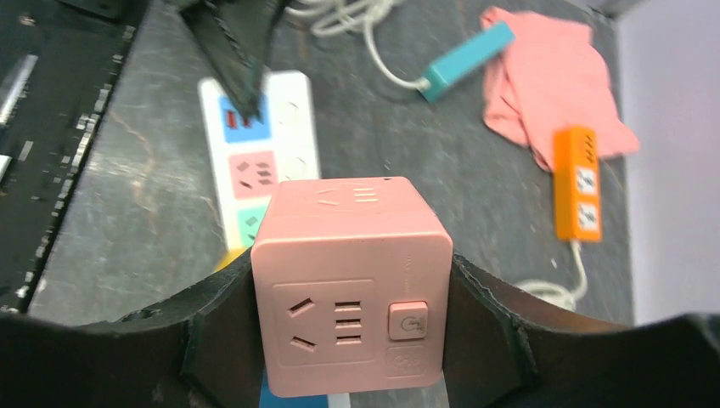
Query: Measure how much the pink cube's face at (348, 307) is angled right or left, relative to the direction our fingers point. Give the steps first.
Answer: Normal (right, down, forward): x=0.10, y=0.33, z=-0.94
Fingers: x=0.00, y=-0.77, z=0.63
Result: Right by 7°
